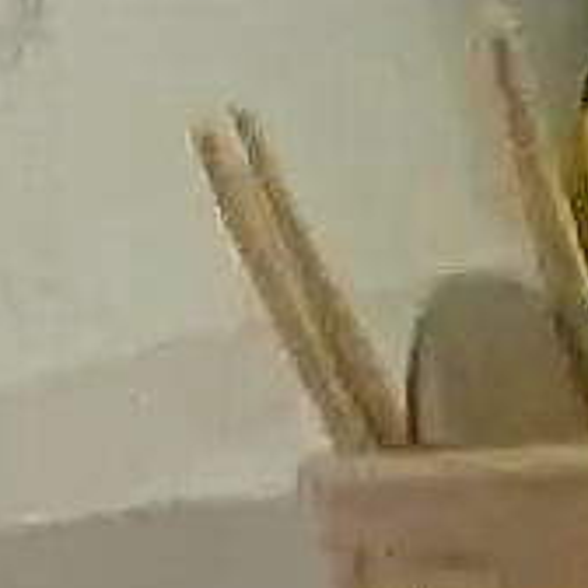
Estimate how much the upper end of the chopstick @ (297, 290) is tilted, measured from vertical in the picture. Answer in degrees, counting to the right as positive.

-27

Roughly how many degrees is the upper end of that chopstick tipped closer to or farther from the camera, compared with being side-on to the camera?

Closer by 14 degrees

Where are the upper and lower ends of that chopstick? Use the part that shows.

(214, 120) and (385, 460)

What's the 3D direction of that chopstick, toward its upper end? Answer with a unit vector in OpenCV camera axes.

x=-0.49, y=-0.84, z=-0.24

